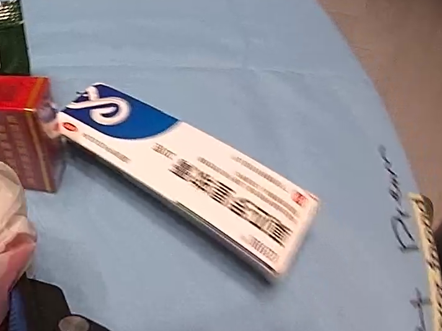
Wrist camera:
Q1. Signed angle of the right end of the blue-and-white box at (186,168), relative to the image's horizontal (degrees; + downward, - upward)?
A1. 32

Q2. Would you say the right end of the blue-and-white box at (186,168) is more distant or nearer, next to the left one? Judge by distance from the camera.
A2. Nearer

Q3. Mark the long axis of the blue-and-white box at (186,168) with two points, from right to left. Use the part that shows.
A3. (302,245) and (62,98)

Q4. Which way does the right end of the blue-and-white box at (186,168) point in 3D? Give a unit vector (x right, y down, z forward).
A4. [0.86, 0.47, -0.20]

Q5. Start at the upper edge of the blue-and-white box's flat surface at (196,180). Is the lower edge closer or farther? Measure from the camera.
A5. Closer

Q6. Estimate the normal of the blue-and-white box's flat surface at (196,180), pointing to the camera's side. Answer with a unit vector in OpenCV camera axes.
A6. [0.14, -0.59, -0.80]

